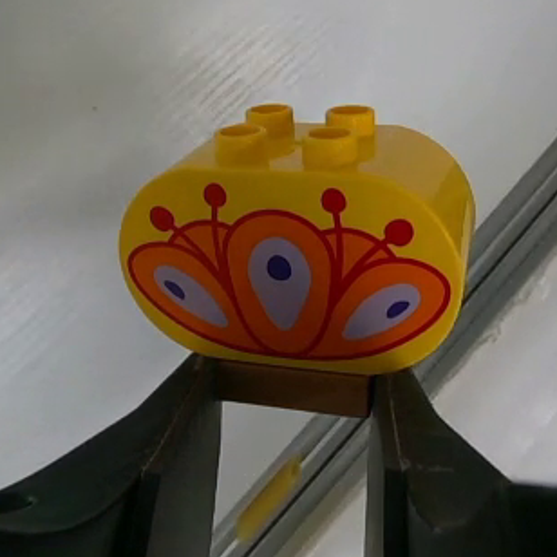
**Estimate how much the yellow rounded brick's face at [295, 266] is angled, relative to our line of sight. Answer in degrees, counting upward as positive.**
-33

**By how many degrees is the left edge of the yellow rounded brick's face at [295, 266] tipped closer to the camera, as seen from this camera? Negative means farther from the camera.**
-16

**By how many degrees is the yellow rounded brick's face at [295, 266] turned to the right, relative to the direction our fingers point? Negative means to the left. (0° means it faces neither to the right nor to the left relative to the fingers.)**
-13

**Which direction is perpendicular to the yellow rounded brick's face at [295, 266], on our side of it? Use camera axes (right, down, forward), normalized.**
(-0.26, 0.54, -0.80)

